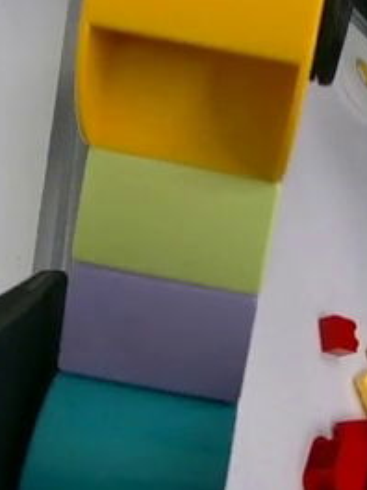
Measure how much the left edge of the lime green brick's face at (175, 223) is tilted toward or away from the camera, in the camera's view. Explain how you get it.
Normal (right, down, forward): (-0.06, 0.21, -0.98)
Result: 4° away from the camera.
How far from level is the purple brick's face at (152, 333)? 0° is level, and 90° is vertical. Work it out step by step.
Normal (right, down, forward): (-0.05, 0.19, -0.98)
Up: (0.71, -0.31, -0.63)
Result: 59°.
